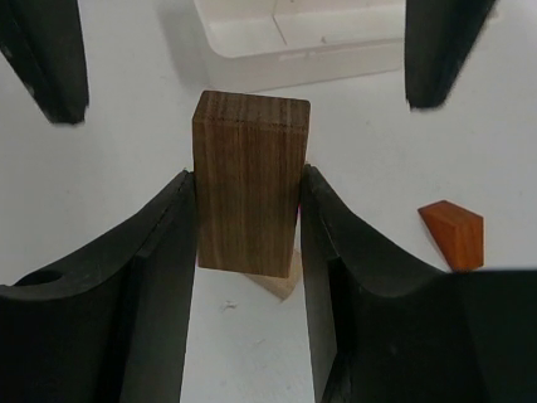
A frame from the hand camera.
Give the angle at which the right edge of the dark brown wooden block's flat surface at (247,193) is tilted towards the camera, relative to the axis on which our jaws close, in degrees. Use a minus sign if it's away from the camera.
4
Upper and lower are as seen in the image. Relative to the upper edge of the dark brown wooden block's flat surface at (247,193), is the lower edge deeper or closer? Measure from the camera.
Deeper
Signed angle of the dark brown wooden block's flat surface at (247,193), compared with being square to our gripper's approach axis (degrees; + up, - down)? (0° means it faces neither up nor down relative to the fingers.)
15
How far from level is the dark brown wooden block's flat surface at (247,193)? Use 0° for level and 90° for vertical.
71 degrees
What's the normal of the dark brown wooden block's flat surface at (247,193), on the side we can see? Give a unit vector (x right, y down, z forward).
x=-0.06, y=0.70, z=-0.71
